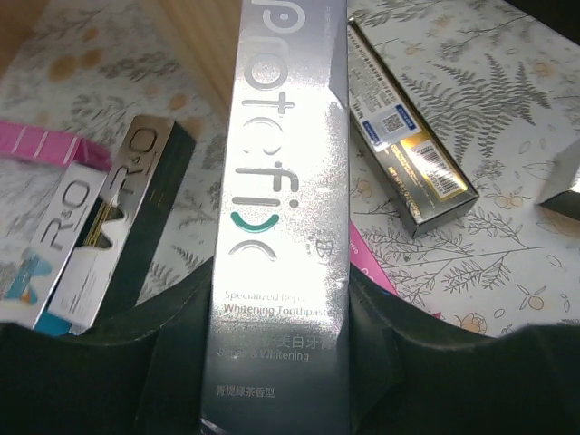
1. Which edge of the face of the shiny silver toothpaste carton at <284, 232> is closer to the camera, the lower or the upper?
the lower edge
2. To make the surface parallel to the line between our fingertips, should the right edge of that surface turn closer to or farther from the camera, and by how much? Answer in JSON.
{"turn": "none", "degrees": 0}
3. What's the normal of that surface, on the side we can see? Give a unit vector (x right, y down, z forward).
(0.01, -0.30, -0.95)
